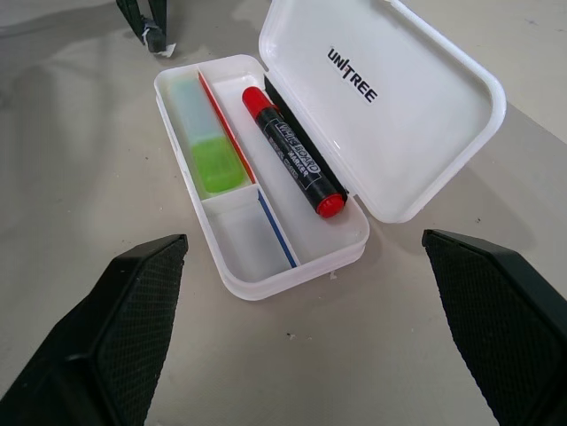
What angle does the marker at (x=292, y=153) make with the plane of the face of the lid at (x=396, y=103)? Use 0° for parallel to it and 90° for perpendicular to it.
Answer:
5°
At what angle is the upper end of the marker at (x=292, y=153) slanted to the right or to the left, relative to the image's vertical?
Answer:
35° left
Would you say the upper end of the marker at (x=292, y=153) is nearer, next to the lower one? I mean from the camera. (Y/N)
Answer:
N
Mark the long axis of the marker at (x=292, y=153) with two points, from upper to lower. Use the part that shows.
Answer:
(x=247, y=88) and (x=335, y=215)
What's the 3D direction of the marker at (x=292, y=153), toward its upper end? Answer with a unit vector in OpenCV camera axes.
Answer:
[-0.43, -0.74, 0.52]
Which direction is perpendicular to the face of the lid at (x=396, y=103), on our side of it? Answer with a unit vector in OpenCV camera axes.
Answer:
[-0.83, -0.01, -0.55]
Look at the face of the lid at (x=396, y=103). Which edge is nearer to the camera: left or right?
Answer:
Right
